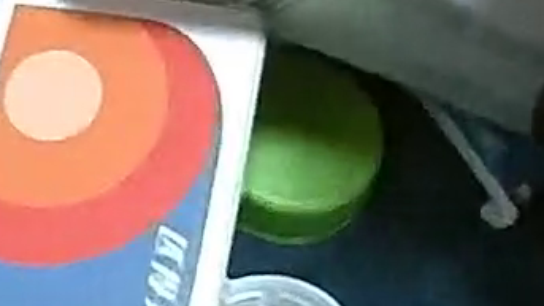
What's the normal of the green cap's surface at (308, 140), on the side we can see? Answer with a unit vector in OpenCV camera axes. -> (0.16, -0.39, -0.91)
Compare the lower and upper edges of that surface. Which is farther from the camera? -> Upper
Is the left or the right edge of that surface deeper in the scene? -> Right
